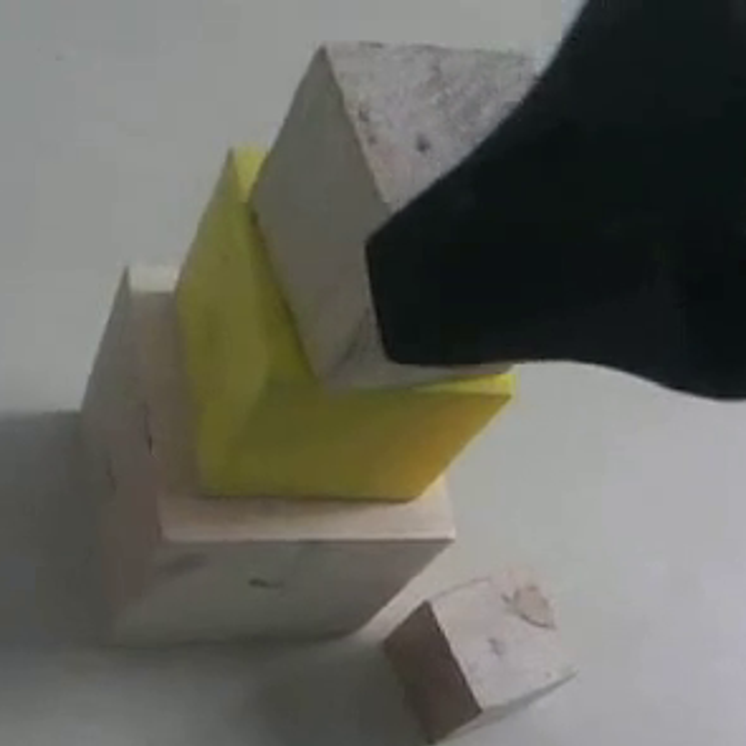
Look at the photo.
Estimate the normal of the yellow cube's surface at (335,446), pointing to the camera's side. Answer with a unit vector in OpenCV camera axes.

(0.14, 0.86, -0.49)

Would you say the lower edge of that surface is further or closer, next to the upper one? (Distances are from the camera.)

further

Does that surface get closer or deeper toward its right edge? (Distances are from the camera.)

deeper

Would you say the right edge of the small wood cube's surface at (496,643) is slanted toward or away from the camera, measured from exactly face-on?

away

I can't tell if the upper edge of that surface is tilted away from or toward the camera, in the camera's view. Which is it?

away

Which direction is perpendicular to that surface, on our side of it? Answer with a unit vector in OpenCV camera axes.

(0.35, -0.50, -0.79)

